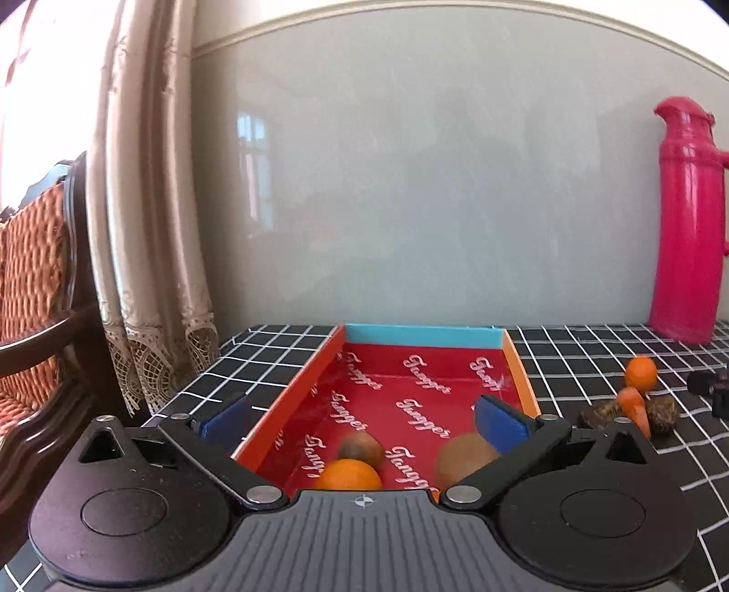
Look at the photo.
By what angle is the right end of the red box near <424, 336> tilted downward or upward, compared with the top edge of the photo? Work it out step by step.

Ends: right <503, 339>; left <345, 333>
Result: downward by 2 degrees

